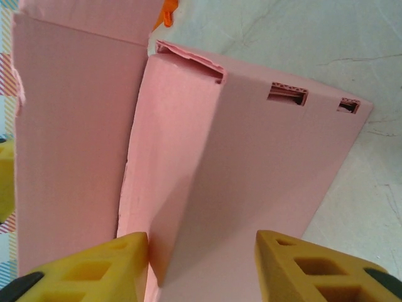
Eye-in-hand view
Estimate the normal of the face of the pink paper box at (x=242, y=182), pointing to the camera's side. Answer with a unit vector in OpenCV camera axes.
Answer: [0.58, 0.44, -0.69]
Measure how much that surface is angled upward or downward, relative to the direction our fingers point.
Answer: 7° down
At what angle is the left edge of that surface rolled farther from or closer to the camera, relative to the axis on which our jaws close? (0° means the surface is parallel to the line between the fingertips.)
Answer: 35° closer
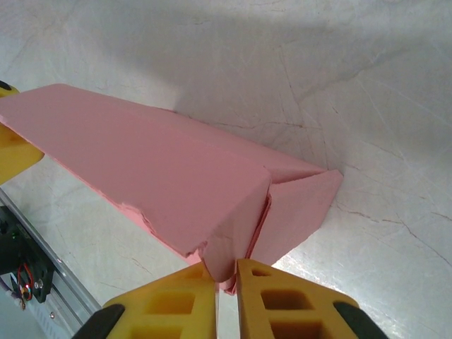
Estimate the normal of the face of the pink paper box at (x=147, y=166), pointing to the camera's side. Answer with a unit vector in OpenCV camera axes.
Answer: [-0.02, -0.81, -0.59]
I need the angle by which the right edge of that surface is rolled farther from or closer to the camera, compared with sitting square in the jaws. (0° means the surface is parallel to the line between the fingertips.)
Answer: 0°
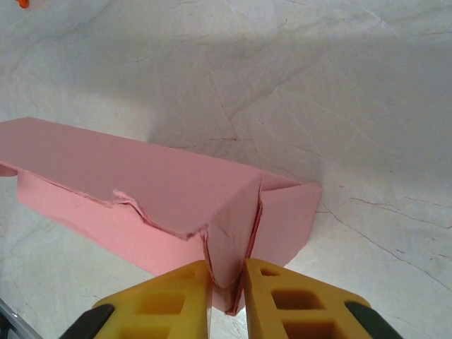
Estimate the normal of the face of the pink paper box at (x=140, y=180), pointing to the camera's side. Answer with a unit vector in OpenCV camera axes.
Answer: [-0.06, -0.88, -0.46]
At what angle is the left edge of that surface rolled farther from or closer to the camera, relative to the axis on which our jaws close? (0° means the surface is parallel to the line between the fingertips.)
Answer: 3° farther
